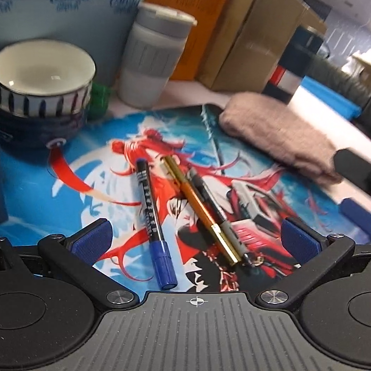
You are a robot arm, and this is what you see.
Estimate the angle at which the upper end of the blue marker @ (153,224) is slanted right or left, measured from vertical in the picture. left by 12°
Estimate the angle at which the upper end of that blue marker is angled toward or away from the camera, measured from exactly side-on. away by 36°
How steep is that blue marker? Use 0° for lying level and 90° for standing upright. 0°
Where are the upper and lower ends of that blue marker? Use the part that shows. (140,158) and (169,290)
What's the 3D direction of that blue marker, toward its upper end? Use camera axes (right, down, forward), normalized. x=-0.24, y=-0.73, z=0.64
